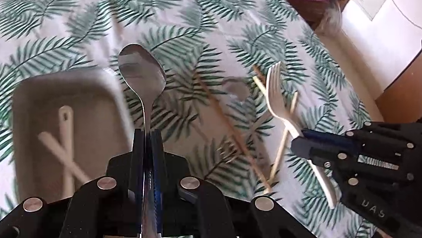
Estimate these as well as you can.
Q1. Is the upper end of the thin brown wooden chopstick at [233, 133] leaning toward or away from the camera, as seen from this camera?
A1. Away

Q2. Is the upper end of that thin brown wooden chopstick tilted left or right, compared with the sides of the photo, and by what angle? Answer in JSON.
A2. {"direction": "left", "degrees": 32}

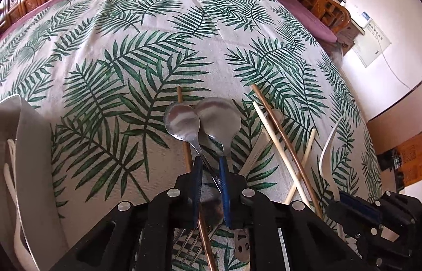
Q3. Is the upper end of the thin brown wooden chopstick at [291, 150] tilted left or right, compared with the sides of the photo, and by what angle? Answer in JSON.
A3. {"direction": "left", "degrees": 27}

